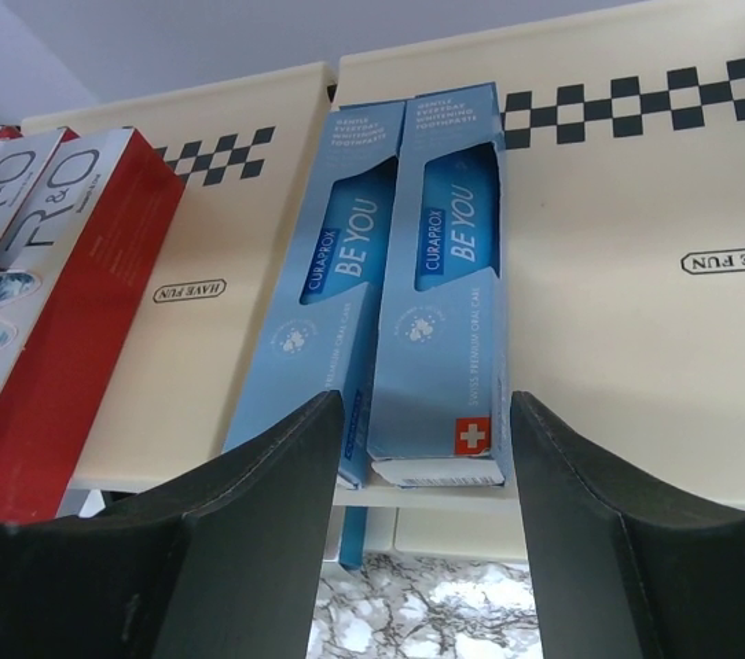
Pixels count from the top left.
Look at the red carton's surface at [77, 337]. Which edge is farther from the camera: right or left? The right edge
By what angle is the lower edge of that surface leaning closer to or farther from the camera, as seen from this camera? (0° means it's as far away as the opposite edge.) Closer to the camera by 6°
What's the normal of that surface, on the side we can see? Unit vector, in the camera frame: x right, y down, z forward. [0.94, -0.08, -0.34]
